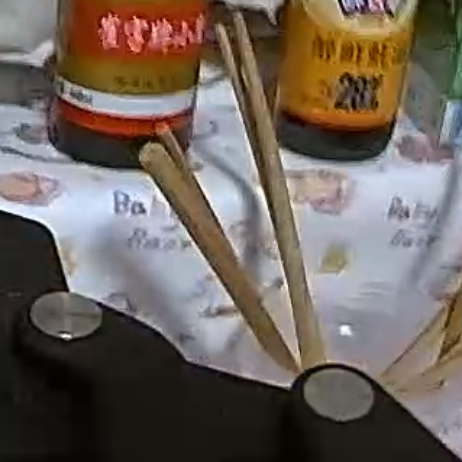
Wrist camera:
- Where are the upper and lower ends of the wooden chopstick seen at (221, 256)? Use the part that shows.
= (148, 136) and (291, 376)
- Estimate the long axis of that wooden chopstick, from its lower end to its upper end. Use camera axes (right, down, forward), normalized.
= [-0.37, -0.61, -0.70]
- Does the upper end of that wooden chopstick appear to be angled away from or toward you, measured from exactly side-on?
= toward
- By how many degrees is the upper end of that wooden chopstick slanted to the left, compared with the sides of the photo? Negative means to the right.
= 31
